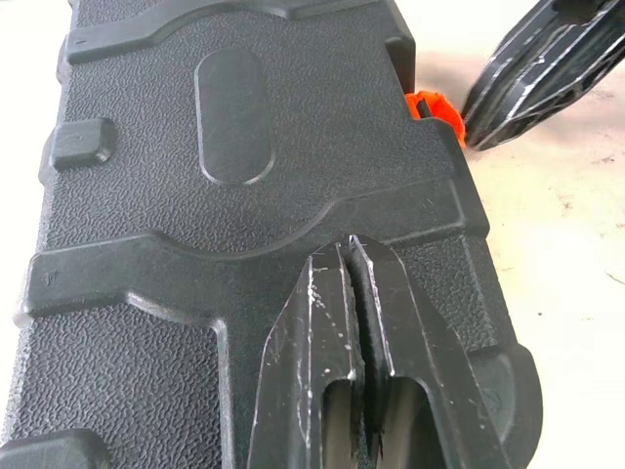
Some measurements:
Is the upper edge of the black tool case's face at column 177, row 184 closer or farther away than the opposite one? Farther away.
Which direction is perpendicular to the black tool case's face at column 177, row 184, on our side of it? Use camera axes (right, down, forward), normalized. x=-0.07, y=-0.47, z=-0.88
